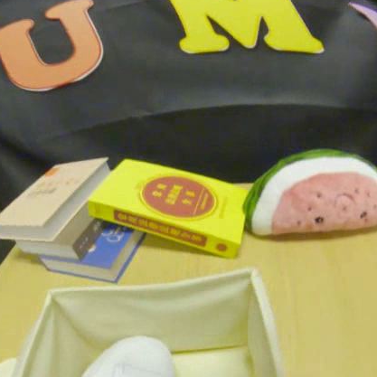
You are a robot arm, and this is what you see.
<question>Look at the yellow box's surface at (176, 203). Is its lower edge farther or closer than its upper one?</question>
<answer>closer</answer>
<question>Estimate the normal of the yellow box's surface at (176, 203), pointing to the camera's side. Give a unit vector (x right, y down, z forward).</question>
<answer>[0.12, -0.79, -0.61]</answer>
